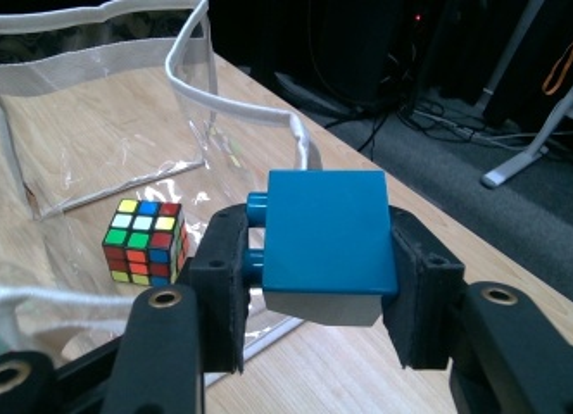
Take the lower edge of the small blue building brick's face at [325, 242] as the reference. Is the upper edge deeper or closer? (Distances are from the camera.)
Deeper.
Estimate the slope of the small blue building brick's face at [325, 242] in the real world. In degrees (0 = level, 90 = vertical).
17°.
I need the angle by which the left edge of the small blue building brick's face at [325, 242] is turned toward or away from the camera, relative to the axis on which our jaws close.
Away from the camera by 3°.
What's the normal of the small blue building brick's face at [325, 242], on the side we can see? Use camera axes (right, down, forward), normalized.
(-0.02, -0.50, -0.87)
